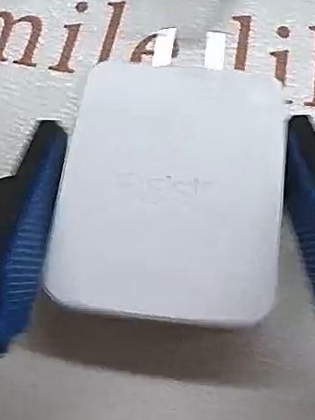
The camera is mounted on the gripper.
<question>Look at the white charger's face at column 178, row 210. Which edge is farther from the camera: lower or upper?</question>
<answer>upper</answer>
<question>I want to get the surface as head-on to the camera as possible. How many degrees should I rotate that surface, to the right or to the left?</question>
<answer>turn it 1° right</answer>
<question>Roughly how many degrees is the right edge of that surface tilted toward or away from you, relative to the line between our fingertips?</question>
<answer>2° toward</answer>
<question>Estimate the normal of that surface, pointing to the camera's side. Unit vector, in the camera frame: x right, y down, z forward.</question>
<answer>[-0.05, -0.22, -0.97]</answer>
